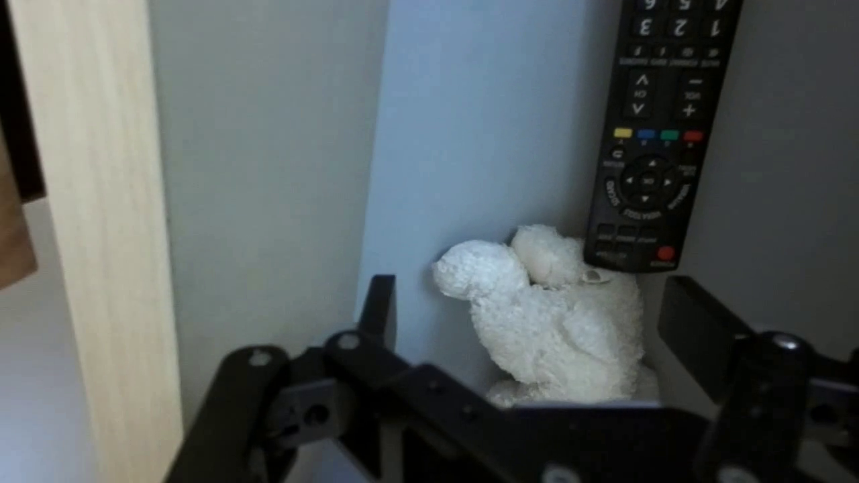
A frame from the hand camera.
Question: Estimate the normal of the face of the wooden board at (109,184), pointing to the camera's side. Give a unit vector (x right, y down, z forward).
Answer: [0.03, 0.49, -0.87]

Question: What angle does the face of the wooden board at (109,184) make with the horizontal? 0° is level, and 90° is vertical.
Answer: 13°

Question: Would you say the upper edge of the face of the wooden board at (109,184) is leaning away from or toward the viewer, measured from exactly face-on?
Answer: Toward

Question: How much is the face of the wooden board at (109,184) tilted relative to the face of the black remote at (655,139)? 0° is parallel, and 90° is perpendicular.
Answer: 14°

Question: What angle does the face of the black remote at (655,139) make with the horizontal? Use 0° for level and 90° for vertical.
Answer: 1°

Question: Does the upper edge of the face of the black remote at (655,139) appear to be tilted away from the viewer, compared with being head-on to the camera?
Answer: No

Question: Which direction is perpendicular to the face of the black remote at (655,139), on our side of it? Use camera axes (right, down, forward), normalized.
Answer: [-0.16, 0.36, -0.92]

